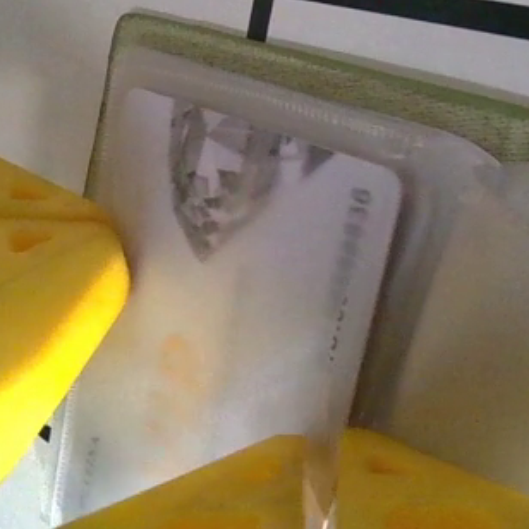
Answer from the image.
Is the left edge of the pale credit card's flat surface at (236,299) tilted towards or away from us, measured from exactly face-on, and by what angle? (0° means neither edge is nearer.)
42° away from us
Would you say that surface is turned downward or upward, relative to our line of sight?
downward
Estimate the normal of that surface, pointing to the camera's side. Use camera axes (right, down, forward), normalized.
(-0.63, 0.10, -0.77)
